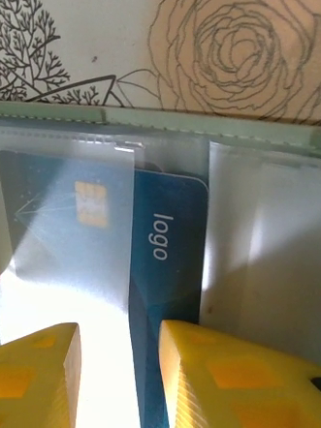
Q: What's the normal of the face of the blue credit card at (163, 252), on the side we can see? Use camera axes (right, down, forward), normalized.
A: [-0.32, 0.40, -0.86]
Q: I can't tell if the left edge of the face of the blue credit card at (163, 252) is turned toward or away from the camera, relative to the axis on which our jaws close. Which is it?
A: Away
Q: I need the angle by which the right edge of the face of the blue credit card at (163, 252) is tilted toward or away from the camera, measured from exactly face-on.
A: Toward by 21°
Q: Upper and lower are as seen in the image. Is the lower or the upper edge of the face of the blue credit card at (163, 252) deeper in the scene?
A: Lower
